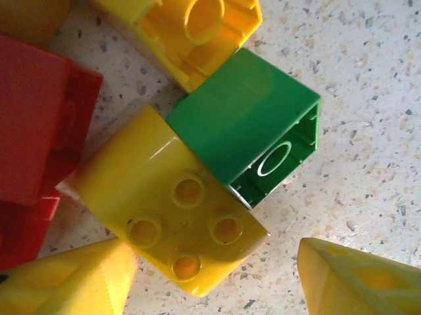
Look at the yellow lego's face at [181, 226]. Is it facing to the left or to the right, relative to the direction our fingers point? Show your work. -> Normal (right, down, forward): [0.17, 0.19, -0.97]
Fingers: [0.02, -0.46, 0.89]
Result: right
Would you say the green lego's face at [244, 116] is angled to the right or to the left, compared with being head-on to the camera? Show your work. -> Normal (right, down, forward): [-0.26, -0.35, -0.90]
Result: left
